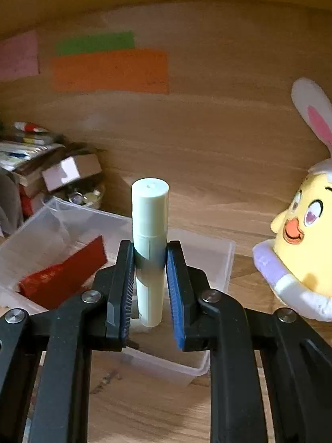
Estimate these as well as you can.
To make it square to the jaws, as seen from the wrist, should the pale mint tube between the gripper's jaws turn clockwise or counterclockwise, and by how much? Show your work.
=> Ends: lower [149, 326]; upper [151, 178]
Axis, upper to lower (right, down, forward): [-0.03, 0.86, 0.50]
Fingers: [-0.08, -0.38, 0.92]
Result: 0°
